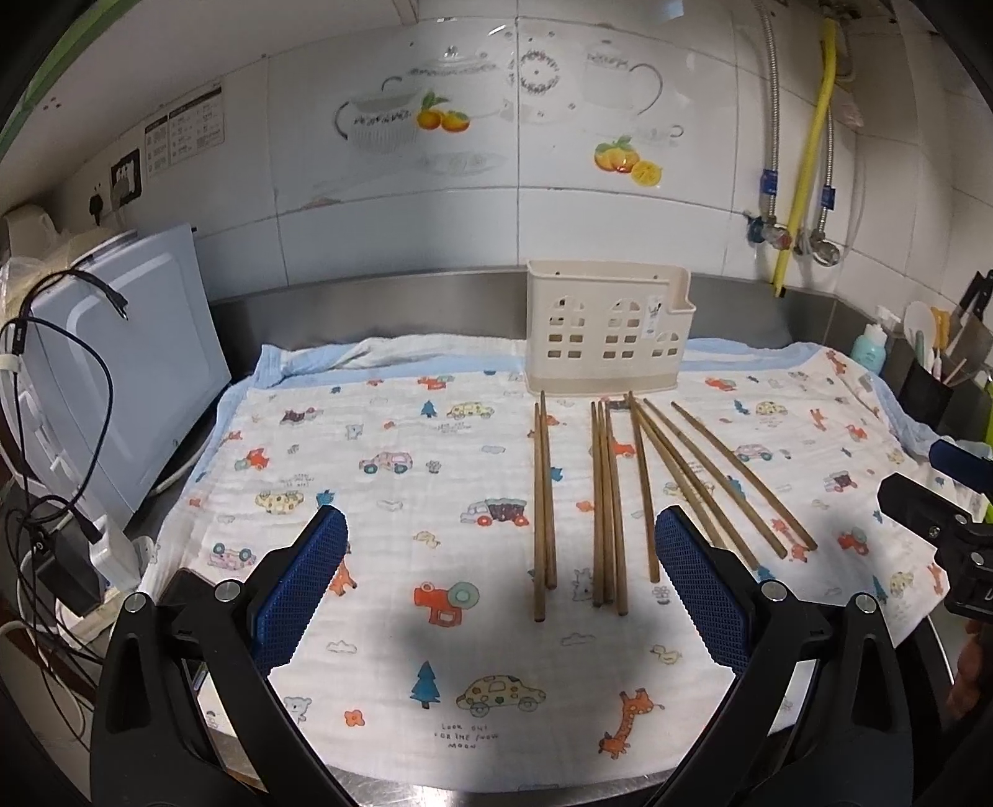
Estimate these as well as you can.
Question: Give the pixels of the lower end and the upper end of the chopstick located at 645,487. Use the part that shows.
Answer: 654,583 and 630,391

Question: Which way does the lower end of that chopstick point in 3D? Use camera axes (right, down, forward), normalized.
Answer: x=-0.18, y=0.59, z=-0.79

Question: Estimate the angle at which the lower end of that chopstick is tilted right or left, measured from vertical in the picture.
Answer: Right by 7°.

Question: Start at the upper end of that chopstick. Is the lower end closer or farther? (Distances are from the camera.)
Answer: Closer.

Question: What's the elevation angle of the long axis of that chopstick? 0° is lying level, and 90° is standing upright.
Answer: 2°.

